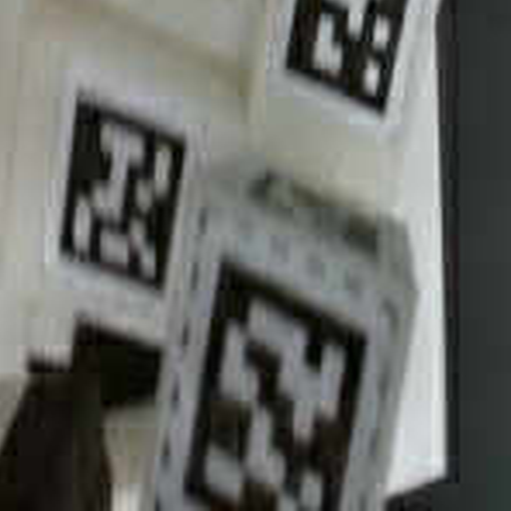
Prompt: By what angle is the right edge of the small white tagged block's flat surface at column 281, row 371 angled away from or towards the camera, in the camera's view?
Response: 5 degrees towards

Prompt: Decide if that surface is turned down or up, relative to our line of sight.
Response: down

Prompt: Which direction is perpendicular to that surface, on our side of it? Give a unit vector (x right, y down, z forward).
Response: x=-0.13, y=0.33, z=-0.94

